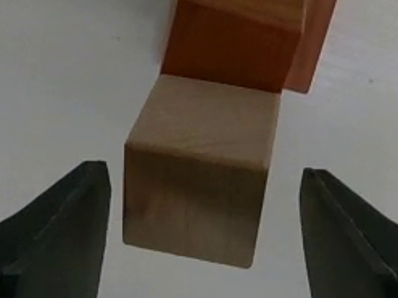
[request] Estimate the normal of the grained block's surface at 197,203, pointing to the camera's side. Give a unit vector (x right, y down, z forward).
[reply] [-0.17, 0.53, -0.83]
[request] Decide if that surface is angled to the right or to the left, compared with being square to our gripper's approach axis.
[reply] Left.
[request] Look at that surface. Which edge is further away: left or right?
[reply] Left.
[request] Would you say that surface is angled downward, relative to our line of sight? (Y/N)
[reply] Y
